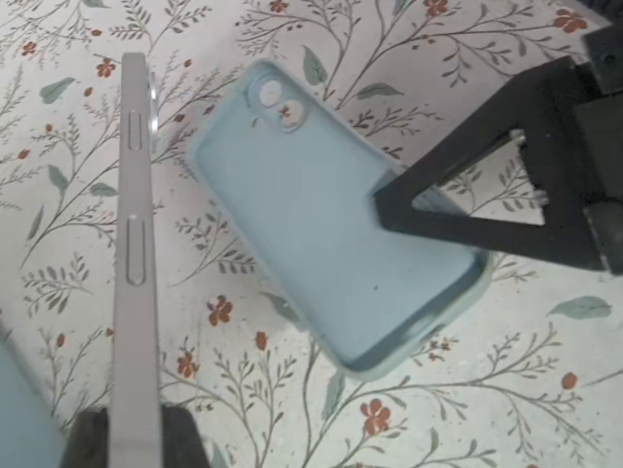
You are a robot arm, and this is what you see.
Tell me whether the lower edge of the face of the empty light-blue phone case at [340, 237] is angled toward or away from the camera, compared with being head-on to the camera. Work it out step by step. Normal (right, down, forward): (0.04, -0.45, -0.89)
Result: toward the camera
